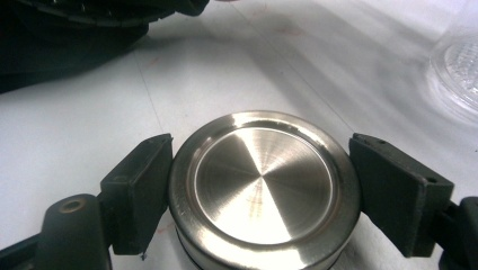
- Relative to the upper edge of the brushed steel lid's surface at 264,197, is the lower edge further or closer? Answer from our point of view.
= Closer.
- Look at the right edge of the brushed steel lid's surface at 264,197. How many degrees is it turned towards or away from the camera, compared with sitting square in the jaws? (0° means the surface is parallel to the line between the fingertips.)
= 1 deg towards.
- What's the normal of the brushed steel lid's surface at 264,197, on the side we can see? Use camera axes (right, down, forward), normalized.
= (-0.01, -0.63, -0.78)
